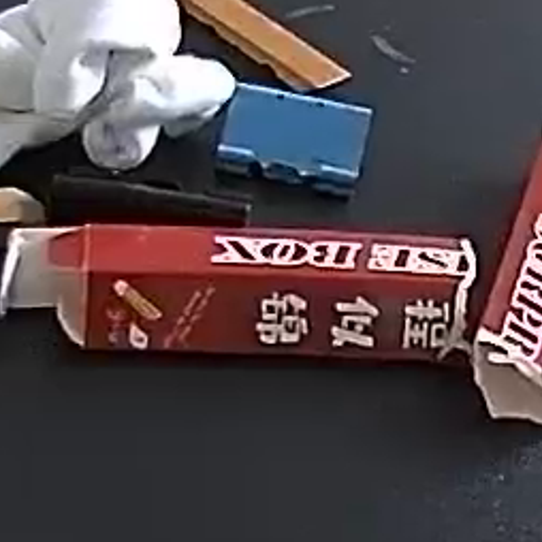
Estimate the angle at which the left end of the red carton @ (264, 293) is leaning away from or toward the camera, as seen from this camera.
9° toward

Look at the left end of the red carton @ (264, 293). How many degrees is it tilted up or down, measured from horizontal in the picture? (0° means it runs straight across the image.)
3° up

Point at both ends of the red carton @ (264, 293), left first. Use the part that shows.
(55, 285) and (472, 306)

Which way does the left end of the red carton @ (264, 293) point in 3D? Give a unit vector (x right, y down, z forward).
(-0.99, -0.06, -0.16)

